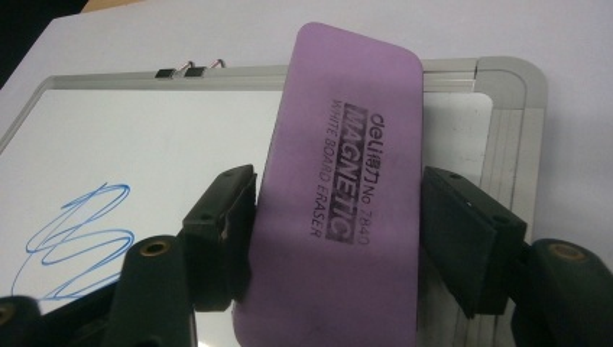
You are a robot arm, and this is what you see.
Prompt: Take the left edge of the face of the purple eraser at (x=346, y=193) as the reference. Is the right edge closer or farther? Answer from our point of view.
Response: Farther

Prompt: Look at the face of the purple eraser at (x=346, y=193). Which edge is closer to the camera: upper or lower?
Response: The lower edge

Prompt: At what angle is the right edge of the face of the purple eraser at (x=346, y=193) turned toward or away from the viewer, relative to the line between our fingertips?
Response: 6° away from the viewer

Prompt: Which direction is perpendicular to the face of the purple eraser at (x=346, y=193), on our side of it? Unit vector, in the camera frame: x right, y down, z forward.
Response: x=0.11, y=-0.35, z=-0.93

